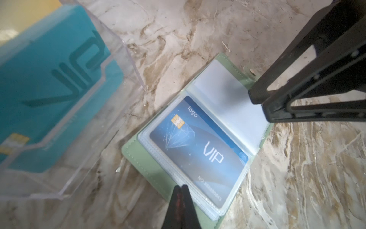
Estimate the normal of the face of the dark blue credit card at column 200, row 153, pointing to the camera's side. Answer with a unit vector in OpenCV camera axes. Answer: [0.27, -0.29, -0.92]
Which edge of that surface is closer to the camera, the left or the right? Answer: the left edge
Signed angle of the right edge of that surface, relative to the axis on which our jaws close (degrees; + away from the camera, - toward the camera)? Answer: 14
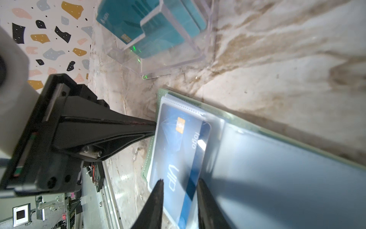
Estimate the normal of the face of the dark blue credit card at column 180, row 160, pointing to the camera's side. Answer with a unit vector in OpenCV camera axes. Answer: [-0.70, 0.04, -0.71]
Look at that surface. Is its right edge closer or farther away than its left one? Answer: closer
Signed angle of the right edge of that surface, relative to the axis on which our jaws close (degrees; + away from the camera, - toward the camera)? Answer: -46
